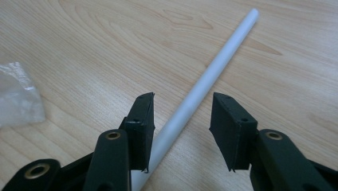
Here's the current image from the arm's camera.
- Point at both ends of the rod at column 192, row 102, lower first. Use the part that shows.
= column 132, row 190 and column 255, row 8
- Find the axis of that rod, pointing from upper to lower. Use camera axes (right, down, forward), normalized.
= [-0.56, 0.74, -0.37]
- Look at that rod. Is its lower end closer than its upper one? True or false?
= true
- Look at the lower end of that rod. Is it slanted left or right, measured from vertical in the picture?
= left
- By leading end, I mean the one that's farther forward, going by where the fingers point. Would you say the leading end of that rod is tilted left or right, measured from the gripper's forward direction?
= right
